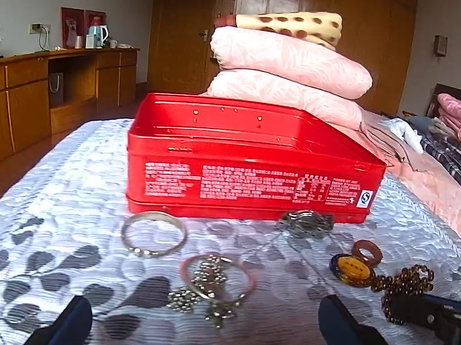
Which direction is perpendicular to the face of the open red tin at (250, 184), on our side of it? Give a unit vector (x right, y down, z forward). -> [0.18, 0.41, -0.89]
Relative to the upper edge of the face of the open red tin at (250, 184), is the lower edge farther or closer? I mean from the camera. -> farther
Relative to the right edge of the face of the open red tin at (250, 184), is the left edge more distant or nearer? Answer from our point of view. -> nearer
